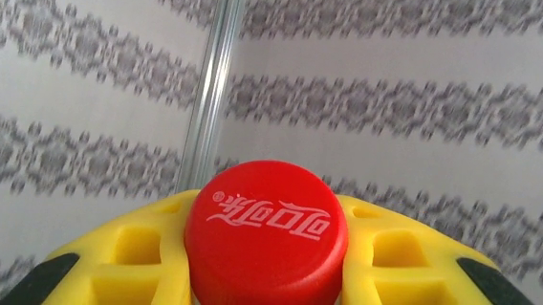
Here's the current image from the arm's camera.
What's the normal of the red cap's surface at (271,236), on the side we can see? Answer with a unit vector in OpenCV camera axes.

x=0.02, y=-0.57, z=-0.82

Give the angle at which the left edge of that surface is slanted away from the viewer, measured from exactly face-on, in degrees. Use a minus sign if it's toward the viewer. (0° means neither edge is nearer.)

-1

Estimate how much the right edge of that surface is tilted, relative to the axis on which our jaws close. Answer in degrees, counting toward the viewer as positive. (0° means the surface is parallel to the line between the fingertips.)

0

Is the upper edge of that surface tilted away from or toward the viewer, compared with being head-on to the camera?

away

